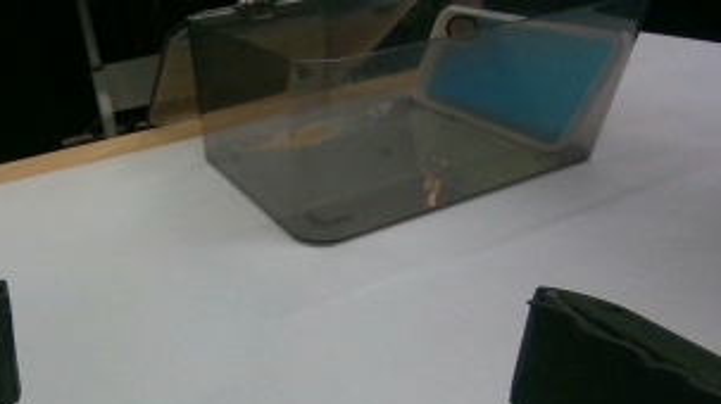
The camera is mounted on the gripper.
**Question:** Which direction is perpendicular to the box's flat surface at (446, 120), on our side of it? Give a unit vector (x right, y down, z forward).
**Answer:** (0.58, 0.42, -0.70)

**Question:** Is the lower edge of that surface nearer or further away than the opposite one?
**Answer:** further away

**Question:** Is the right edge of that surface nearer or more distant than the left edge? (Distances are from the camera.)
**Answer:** more distant

